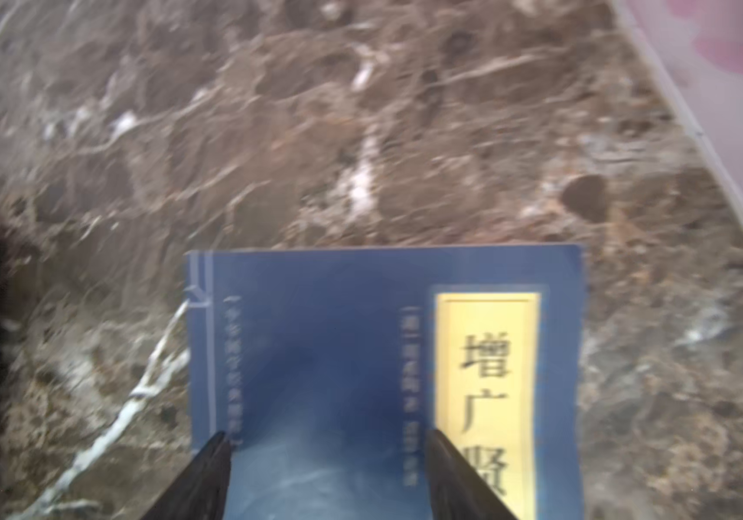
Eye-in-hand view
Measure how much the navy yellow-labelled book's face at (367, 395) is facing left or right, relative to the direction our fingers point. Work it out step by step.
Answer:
Normal (right, down, forward): (0.09, 0.01, -1.00)
Fingers: (-0.15, -0.45, 0.88)
Result: 5 deg left
